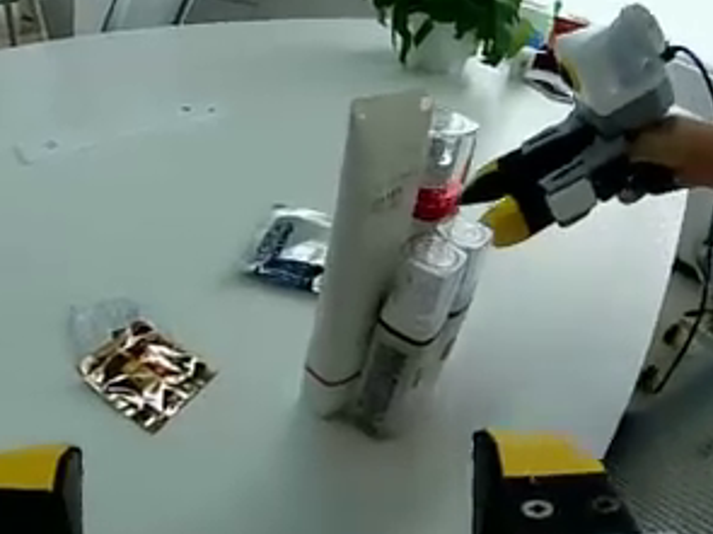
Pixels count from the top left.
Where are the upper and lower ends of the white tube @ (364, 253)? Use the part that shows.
(400, 88) and (321, 415)
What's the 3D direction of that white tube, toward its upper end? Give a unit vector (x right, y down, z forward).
(0.20, -0.83, -0.52)
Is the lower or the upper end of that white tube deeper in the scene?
the lower end
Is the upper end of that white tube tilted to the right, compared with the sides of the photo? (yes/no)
yes
